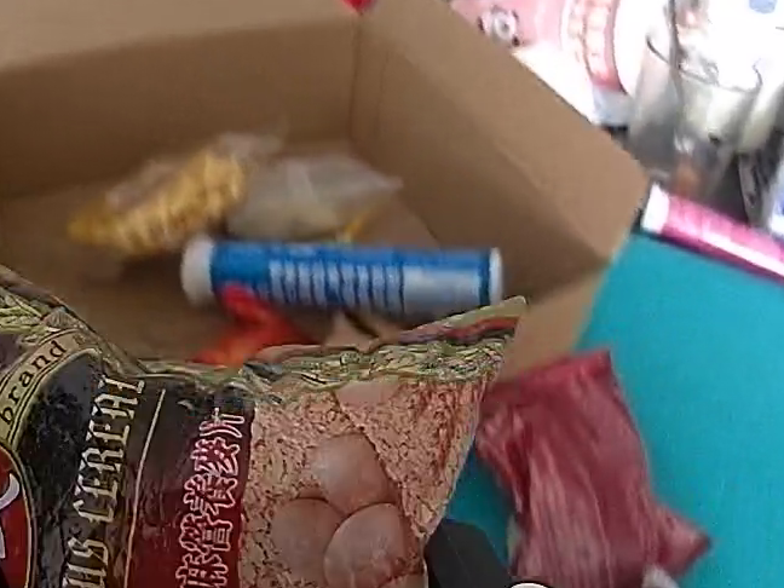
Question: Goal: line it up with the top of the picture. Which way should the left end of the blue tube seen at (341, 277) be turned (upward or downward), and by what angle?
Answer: turn it 5° downward

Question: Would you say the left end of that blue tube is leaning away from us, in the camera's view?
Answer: yes

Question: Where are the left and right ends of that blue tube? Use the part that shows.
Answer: (182, 262) and (500, 292)

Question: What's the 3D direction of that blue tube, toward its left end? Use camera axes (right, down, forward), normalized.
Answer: (-0.98, -0.10, 0.19)

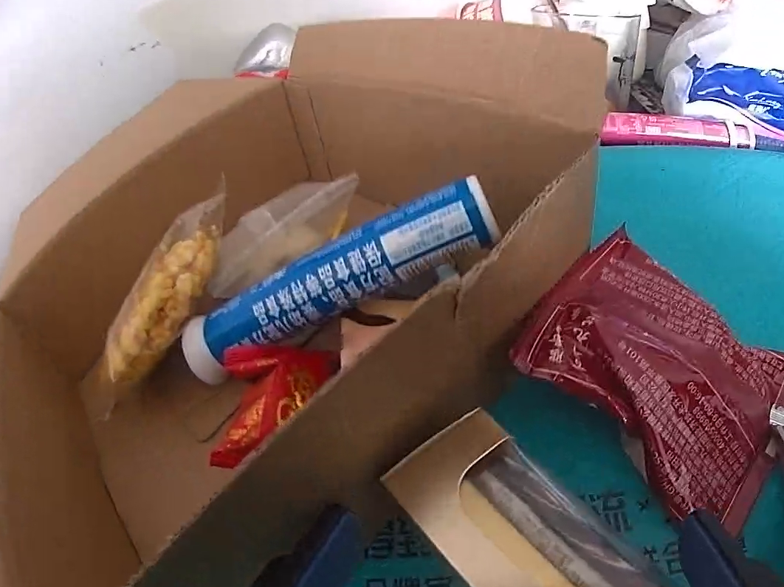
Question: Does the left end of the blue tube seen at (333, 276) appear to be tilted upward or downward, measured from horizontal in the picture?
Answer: downward

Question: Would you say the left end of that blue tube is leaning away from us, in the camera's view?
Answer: yes

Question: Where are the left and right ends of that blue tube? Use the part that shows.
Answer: (187, 361) and (489, 207)

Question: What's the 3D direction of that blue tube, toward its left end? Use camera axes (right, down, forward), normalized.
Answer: (-0.88, 0.39, 0.26)

